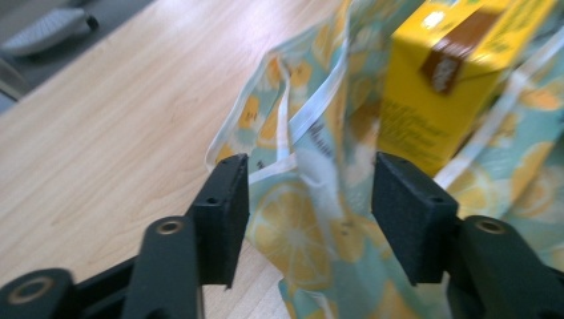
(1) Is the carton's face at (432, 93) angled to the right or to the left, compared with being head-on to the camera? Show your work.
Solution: Normal (right, down, forward): [-0.64, 0.71, -0.30]
Result: to the left
